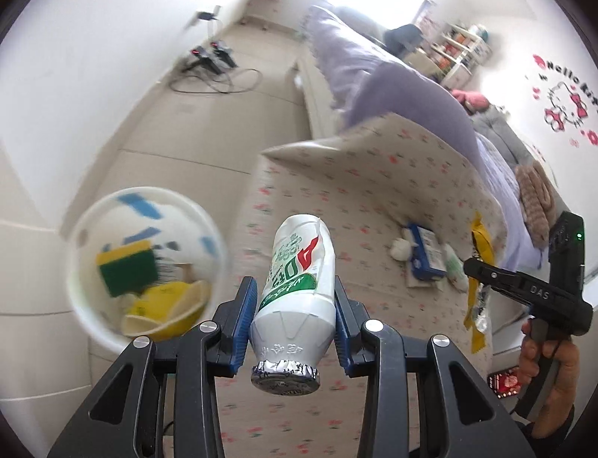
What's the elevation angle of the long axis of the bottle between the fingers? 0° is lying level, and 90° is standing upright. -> 14 degrees.
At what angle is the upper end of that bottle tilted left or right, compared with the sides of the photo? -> 10 degrees right.
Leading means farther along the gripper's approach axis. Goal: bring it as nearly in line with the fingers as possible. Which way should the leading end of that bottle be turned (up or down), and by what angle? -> Turn it 22 degrees down.
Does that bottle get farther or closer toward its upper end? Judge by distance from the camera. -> Farther.
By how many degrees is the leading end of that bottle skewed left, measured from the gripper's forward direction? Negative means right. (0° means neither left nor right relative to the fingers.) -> -10
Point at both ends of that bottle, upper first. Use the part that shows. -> (312,215) and (279,394)
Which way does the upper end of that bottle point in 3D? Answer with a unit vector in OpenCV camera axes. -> (0.14, -0.62, 0.77)
